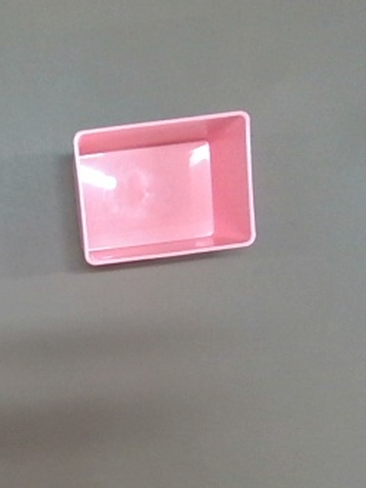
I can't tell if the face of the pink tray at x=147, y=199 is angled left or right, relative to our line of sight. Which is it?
Right.
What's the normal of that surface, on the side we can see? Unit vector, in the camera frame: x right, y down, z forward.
[0.30, 0.00, -0.95]
